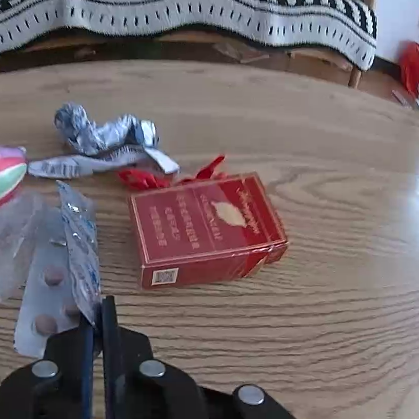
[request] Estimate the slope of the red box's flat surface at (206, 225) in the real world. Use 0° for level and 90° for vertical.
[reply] 1 degree
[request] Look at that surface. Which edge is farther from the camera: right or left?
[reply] the right edge
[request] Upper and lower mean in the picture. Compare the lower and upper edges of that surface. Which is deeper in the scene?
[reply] the upper edge
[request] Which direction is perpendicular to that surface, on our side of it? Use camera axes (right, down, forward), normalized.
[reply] x=0.15, y=-0.64, z=-0.75
